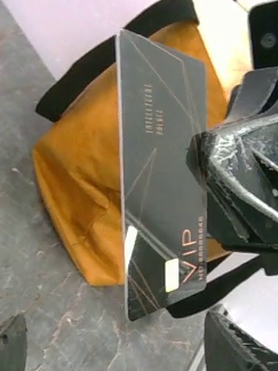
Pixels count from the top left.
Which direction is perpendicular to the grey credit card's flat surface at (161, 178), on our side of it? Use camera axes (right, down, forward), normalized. (0.83, -0.05, -0.56)
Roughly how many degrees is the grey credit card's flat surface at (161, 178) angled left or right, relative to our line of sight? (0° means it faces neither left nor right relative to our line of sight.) 59° right.
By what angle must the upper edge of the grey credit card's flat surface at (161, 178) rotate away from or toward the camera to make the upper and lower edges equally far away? Turn it 6° toward the camera.
